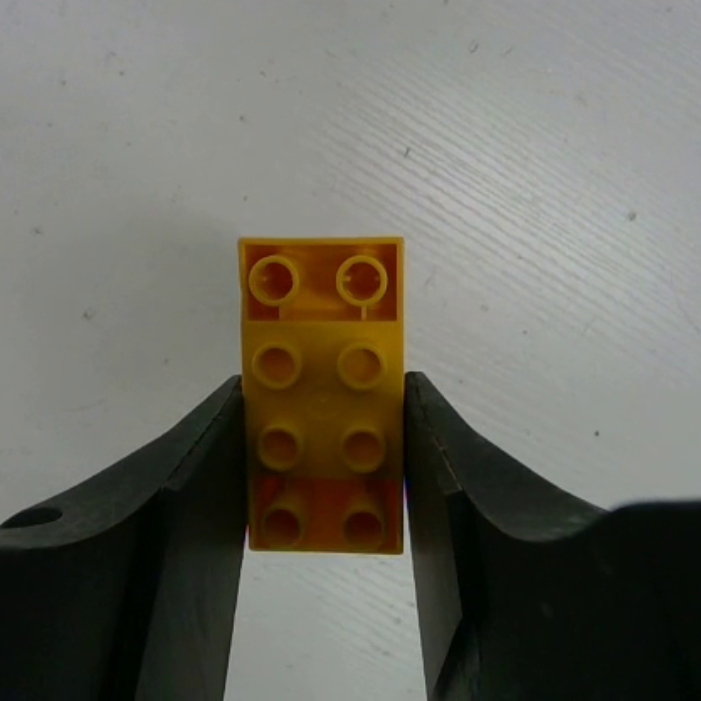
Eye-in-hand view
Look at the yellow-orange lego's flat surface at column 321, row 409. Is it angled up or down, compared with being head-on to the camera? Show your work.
Normal (right, down, forward): (-0.06, 0.17, -0.98)
Result: down

